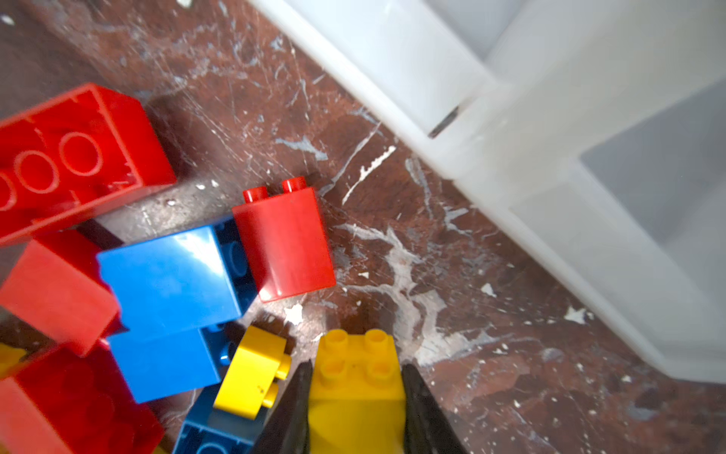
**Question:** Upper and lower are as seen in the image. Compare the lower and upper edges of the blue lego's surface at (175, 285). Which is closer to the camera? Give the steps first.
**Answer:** Normal (right, down, forward): [0.08, 0.19, -0.98]
Result: The upper edge.

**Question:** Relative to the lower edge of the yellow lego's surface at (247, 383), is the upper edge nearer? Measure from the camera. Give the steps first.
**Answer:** Normal (right, down, forward): [0.07, 0.21, -0.98]
Result: Yep.

